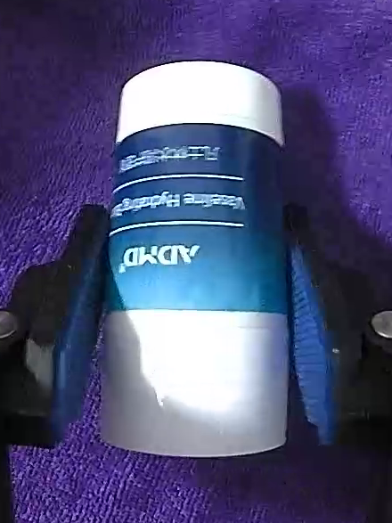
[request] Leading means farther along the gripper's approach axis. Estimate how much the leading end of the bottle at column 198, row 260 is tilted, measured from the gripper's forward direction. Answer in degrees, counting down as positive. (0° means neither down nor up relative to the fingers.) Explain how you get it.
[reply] Ends: upper column 202, row 61; lower column 193, row 456
Axis, lower to upper (right, down, forward): x=0.02, y=-0.98, z=0.18
Fingers: x=0.00, y=-0.55, z=0.83
Result: -46
